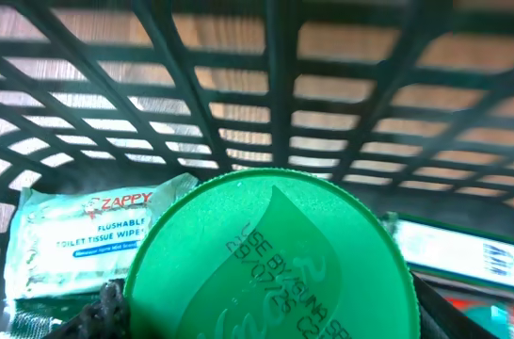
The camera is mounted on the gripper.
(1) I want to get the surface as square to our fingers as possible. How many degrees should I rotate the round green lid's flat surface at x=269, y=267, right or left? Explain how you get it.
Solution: Normal (right, down, forward): [-0.15, -0.26, -0.95]
Fingers: [0.05, -0.44, 0.90]
Result: turn it right by 8 degrees
